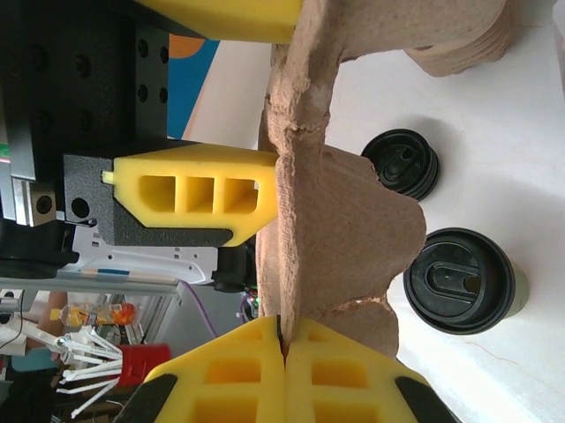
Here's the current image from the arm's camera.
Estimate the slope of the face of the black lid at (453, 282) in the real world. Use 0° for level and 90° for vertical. 5 degrees
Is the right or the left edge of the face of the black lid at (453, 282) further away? the left edge
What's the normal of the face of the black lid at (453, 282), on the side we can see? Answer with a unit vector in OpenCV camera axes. x=-0.80, y=-0.18, z=-0.58
